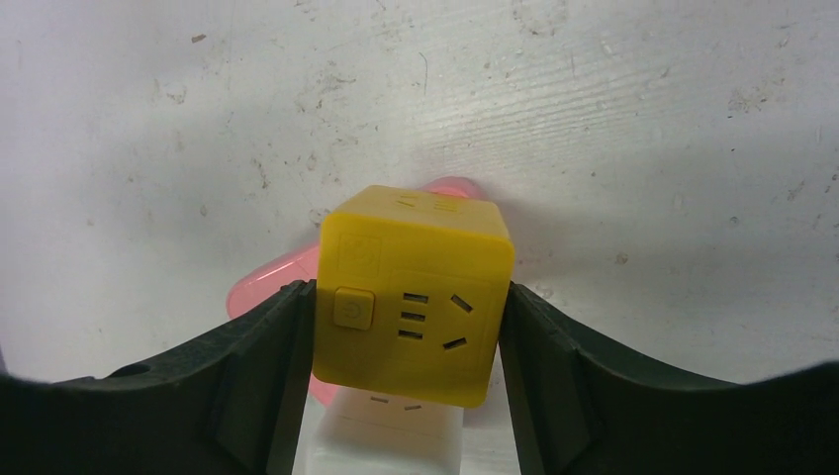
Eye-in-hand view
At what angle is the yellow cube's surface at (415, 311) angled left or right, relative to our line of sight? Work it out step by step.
Normal (right, down, forward): (-0.12, 0.19, -0.97)
Result: left by 8 degrees
